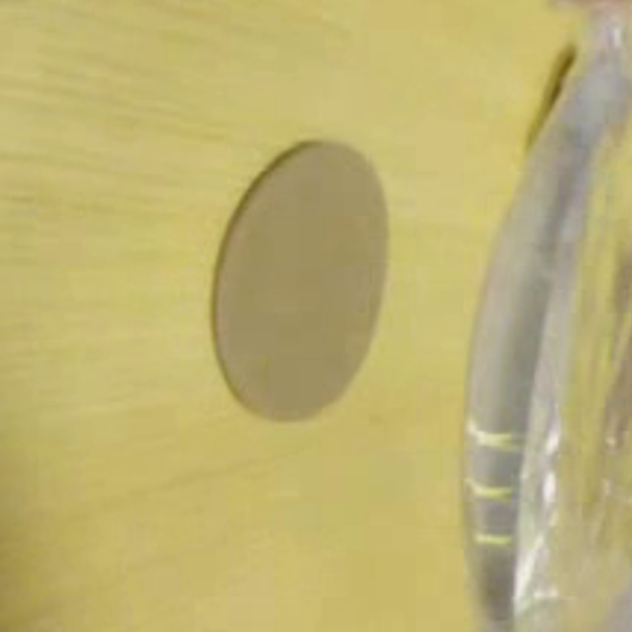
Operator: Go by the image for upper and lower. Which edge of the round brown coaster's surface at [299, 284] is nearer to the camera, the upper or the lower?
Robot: The upper edge.
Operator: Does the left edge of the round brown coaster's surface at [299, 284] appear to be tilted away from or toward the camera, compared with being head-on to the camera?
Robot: Toward the camera.
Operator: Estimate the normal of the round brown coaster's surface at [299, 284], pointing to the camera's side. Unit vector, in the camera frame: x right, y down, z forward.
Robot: (0.82, 0.13, -0.55)
